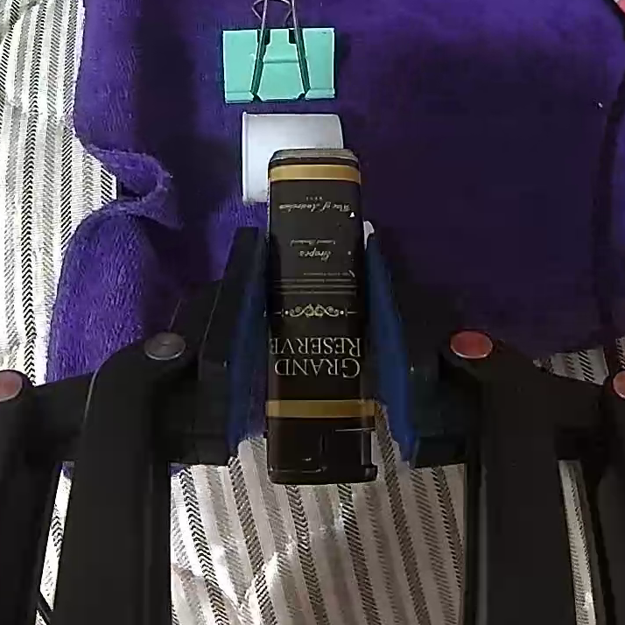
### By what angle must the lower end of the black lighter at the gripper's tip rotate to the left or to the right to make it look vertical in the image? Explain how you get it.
Ends: lower [318, 485]; upper [317, 147]
Result: 0°

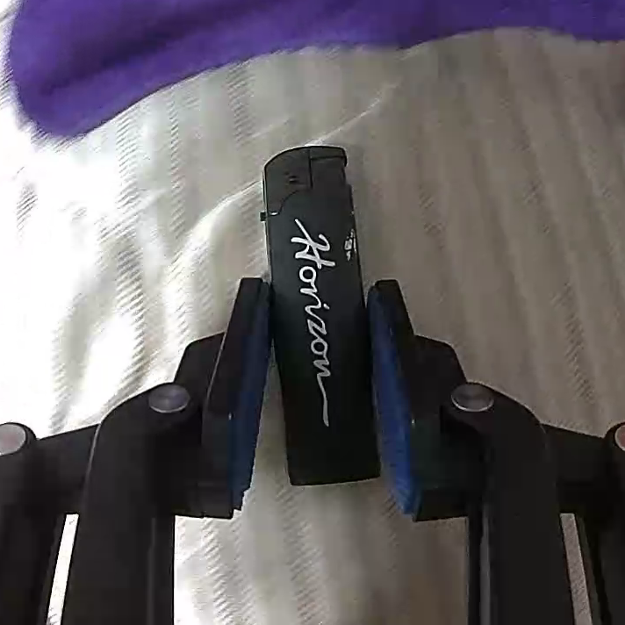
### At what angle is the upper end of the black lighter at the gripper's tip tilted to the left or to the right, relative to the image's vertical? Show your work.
Ends: upper [301, 147]; lower [337, 483]
Result: left by 6°

